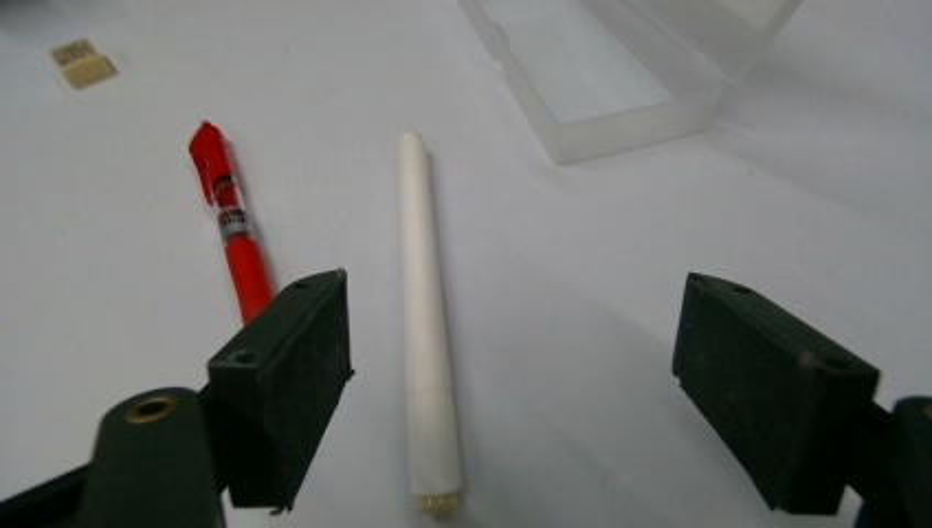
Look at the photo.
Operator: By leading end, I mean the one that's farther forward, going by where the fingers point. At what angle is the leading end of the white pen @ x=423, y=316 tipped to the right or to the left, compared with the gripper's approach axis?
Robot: 8 degrees left
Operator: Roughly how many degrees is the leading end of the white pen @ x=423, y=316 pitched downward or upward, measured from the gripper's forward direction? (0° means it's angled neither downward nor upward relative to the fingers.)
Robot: 32 degrees up
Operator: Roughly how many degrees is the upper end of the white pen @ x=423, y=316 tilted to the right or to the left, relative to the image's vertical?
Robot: 4 degrees left
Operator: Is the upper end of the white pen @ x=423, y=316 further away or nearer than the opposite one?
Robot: further away
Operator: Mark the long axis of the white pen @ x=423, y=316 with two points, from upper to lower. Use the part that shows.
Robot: x=410, y=132 and x=438, y=514
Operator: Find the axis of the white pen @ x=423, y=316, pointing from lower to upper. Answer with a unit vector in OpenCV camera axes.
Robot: (-0.12, -0.76, 0.64)
